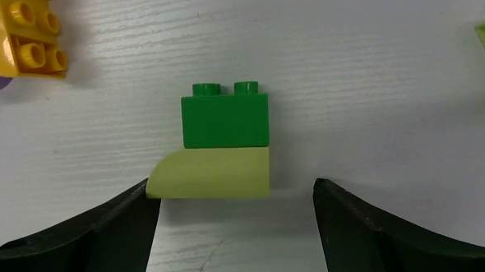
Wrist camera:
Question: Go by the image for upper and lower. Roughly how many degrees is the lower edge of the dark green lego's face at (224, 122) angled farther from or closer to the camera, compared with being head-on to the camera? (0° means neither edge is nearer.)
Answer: Farther from the camera by 5 deg

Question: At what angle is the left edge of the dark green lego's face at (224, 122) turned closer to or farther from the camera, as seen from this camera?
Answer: Farther from the camera by 6 deg

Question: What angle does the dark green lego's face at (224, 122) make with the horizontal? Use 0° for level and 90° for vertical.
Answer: 1 deg

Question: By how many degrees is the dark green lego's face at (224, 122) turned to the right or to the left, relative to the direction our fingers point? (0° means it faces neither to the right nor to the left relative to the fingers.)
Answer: To the left by 4 deg

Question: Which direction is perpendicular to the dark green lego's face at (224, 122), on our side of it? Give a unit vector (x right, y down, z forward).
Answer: (-0.05, 0.13, -0.99)

